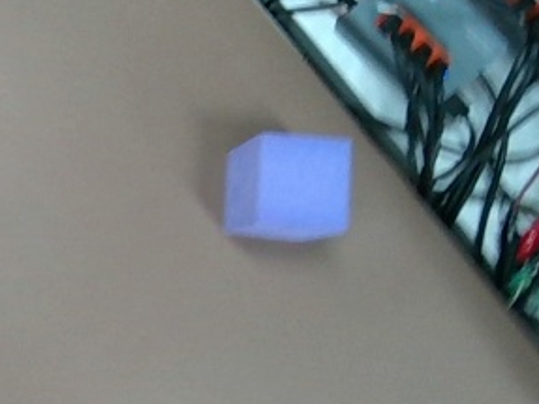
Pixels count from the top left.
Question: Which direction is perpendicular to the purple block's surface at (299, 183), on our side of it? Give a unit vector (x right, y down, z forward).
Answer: [0.36, -0.12, -0.92]

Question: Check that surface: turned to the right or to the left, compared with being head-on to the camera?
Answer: Right

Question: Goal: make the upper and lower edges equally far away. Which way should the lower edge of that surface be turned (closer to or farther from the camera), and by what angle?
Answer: Turn it 9 degrees farther from the camera

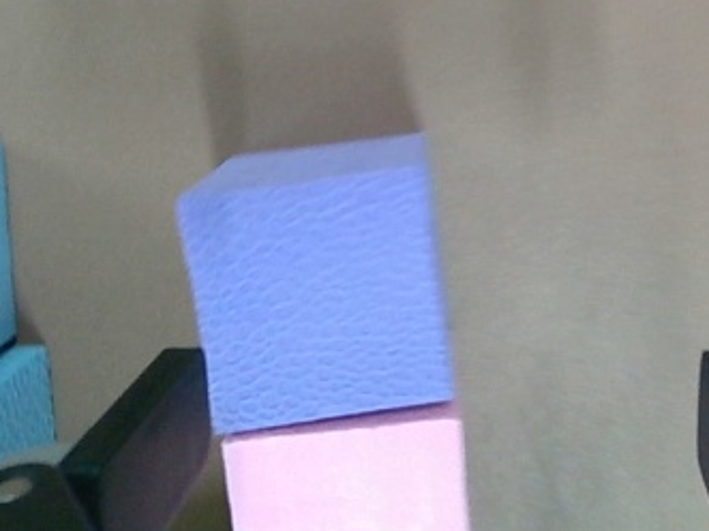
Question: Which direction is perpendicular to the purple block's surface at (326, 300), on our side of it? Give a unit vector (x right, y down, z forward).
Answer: [-0.05, 0.27, -0.96]

